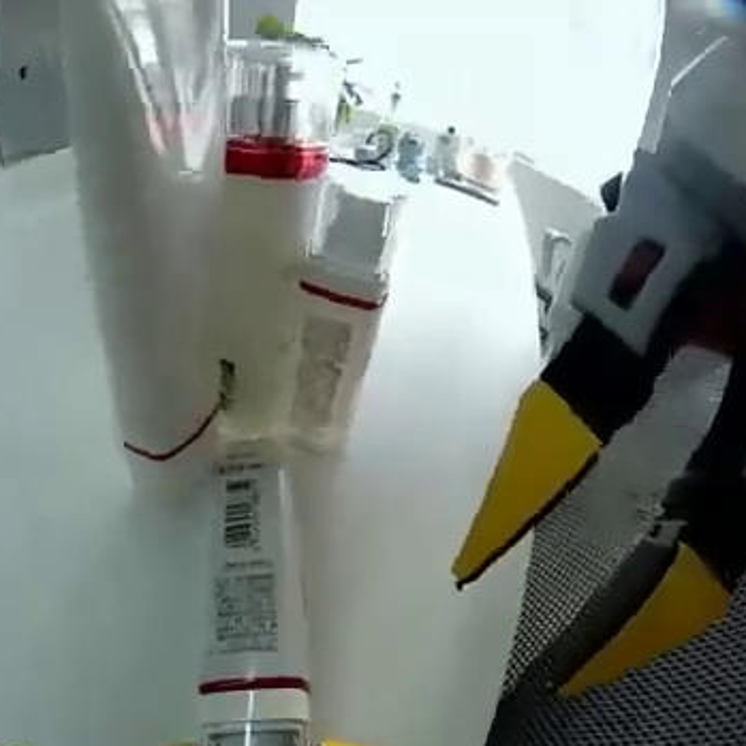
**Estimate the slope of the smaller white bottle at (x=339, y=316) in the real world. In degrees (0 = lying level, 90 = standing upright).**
85 degrees

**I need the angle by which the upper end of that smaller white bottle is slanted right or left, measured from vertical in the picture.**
9 degrees right

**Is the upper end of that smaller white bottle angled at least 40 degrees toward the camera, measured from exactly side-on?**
no

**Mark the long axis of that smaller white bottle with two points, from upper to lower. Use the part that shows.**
(x=358, y=184) and (x=315, y=450)

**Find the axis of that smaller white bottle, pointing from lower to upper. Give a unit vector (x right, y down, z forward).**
x=0.22, y=-0.84, z=-0.50

